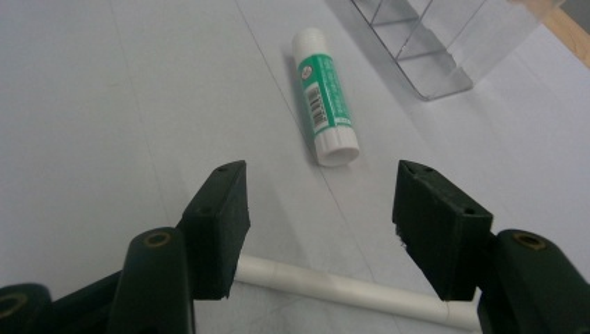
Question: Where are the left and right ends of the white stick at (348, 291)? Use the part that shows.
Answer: (237, 267) and (480, 320)

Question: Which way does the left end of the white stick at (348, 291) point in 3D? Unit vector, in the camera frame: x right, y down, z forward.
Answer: (-0.97, -0.25, -0.09)

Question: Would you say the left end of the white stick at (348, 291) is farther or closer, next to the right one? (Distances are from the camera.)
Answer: closer

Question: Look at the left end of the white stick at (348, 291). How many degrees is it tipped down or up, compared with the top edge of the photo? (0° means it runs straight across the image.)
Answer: 12 deg up

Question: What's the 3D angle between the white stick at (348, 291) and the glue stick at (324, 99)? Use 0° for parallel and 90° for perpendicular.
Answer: 69 deg

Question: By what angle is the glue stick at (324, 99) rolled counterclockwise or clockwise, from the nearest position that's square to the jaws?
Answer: 14 deg counterclockwise

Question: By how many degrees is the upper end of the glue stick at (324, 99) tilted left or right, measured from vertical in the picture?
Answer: 16 deg left

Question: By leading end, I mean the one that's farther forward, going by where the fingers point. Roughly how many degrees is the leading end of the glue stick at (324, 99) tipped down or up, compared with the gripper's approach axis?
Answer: 47 deg up

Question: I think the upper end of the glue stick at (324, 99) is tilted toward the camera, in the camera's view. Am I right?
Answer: no

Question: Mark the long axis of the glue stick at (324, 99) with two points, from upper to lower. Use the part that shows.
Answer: (304, 29) and (342, 164)

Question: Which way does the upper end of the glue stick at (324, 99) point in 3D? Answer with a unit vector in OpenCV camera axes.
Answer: (-0.19, -0.89, 0.41)

